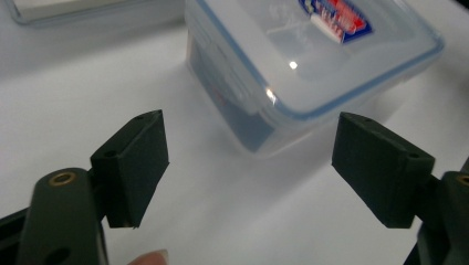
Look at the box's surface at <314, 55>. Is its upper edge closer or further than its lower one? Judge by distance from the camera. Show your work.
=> Normal (right, down, forward): [0.29, -0.41, -0.87]
Result: Further.
